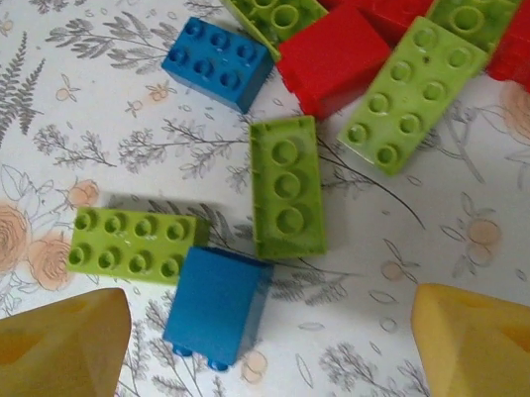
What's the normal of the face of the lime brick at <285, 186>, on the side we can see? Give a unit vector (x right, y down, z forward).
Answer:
(-0.20, -0.13, -0.97)
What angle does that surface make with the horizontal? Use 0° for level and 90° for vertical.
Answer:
1 degree
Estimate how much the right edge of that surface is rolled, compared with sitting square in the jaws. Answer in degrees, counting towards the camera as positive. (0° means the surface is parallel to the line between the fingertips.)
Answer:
11
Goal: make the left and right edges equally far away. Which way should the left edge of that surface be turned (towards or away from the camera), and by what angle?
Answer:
turn it 9 degrees towards the camera
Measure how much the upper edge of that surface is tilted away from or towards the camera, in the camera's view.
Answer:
9 degrees away
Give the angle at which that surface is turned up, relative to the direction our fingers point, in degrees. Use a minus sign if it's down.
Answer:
39
